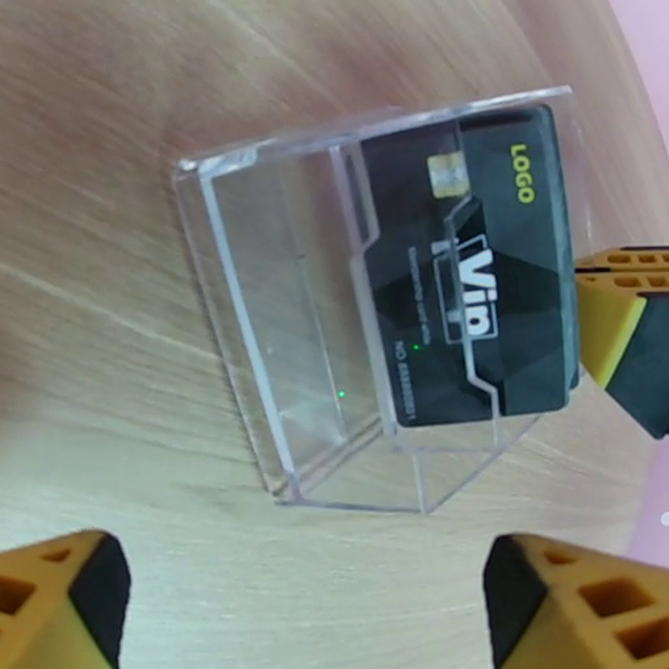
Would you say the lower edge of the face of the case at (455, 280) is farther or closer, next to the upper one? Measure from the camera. Farther
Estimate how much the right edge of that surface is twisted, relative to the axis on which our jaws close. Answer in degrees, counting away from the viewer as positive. -15
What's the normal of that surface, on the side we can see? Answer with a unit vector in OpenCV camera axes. [-0.20, 0.40, -0.90]
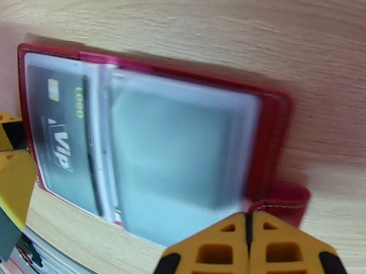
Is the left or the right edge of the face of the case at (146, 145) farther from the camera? The left edge
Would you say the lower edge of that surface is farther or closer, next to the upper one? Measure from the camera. Farther
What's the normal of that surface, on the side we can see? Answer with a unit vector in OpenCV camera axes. [-0.32, 0.39, -0.87]
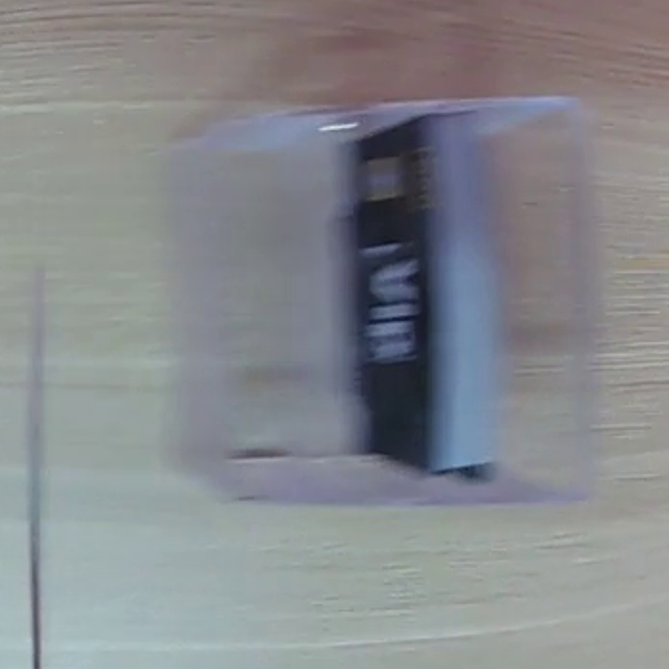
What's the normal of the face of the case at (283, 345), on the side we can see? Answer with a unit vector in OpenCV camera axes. [0.10, 0.05, -0.99]
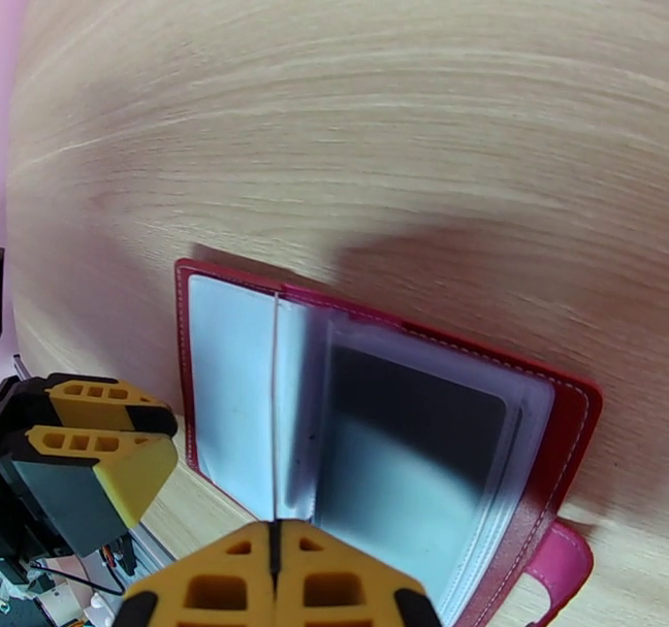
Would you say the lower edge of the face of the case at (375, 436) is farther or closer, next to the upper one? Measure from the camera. Farther
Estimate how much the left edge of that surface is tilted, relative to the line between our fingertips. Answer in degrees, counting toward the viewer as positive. -44
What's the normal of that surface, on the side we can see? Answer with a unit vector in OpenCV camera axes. [-0.59, 0.16, -0.79]
